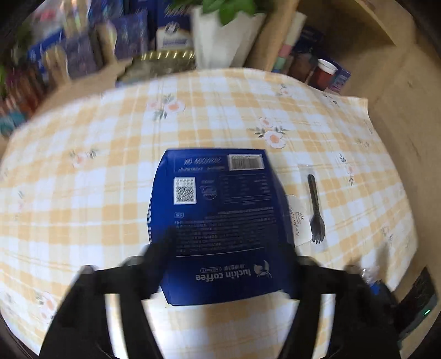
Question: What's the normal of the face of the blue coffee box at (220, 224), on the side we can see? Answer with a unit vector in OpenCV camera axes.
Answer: [0.13, -0.47, -0.87]

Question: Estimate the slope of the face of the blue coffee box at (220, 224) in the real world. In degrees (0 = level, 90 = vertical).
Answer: 2 degrees

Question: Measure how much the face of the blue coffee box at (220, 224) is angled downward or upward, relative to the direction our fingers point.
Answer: 42 degrees upward

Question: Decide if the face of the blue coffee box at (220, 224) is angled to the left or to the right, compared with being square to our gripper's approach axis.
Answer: to the right

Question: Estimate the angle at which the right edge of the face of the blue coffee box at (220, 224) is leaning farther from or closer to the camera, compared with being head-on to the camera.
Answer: 8 degrees farther from the camera

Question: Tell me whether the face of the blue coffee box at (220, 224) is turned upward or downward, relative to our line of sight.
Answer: upward

